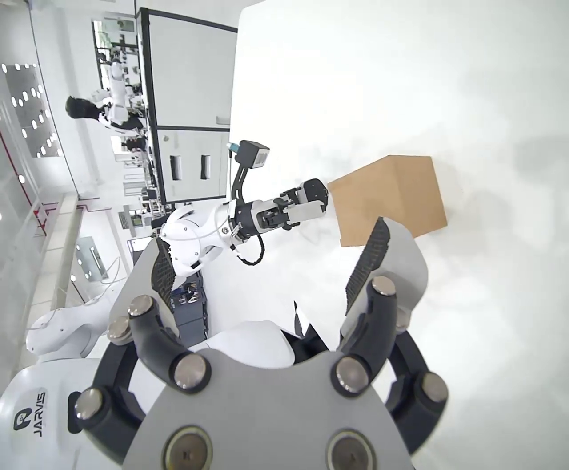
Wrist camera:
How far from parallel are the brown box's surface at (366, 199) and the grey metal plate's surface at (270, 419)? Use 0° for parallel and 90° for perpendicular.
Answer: 74°
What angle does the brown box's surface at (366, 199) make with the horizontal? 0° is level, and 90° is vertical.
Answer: 6°
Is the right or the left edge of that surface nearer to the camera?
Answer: Right
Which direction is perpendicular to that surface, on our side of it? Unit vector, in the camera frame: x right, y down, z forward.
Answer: (-0.78, 0.16, -0.60)
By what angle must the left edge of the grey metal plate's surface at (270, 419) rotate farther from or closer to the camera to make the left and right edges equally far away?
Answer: 0°
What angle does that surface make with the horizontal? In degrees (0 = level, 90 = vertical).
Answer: 79°
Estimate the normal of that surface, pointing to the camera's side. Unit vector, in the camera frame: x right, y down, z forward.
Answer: (0.05, -0.71, -0.70)
